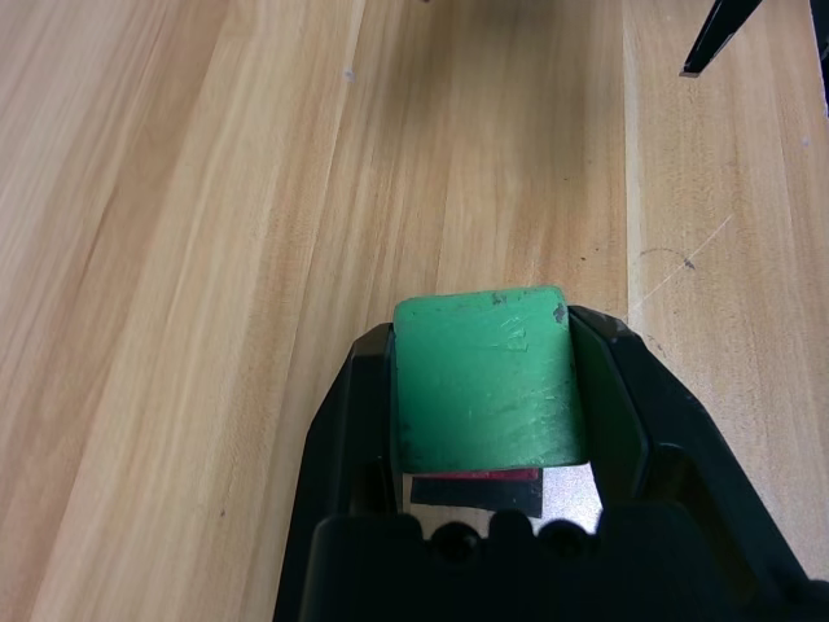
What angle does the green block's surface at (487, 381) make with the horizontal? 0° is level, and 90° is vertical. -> 3 degrees
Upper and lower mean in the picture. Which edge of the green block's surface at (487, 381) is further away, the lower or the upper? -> Upper
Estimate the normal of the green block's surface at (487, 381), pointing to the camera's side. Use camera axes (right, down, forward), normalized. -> x=-0.13, y=-0.29, z=-0.95
